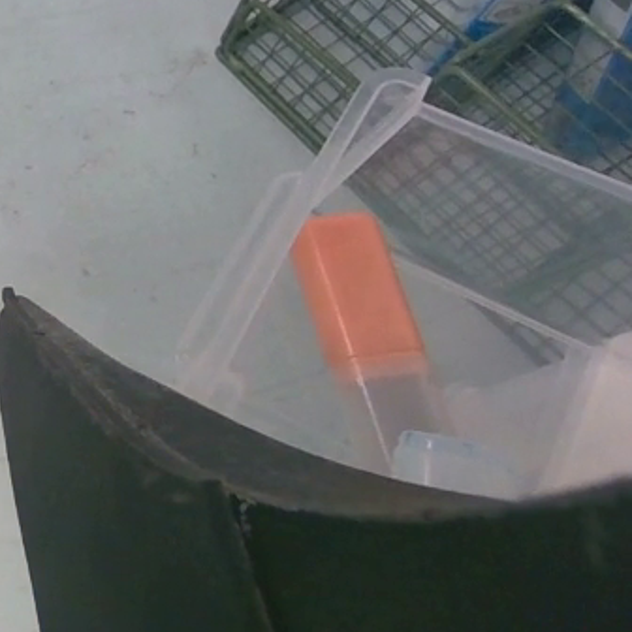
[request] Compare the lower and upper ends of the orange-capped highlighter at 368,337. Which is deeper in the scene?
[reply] Upper
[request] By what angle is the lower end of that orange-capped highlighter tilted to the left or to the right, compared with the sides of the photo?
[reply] 18 deg right
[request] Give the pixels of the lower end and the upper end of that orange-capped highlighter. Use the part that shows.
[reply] 412,470 and 327,213
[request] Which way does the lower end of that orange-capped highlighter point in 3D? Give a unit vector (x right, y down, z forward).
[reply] [0.23, 0.94, -0.25]
